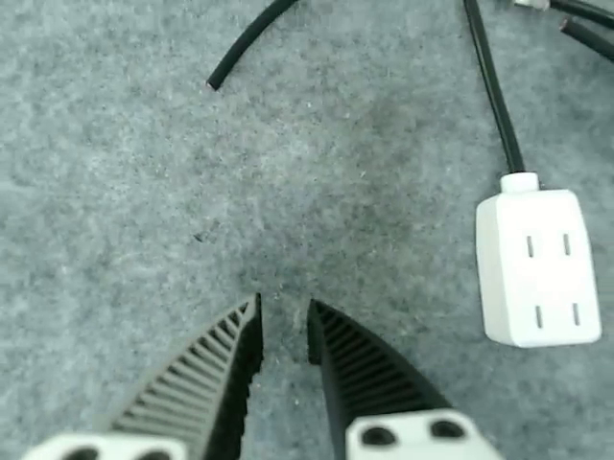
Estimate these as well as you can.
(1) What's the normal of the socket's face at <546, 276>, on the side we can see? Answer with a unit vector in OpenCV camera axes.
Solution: (-0.02, -0.13, -0.99)
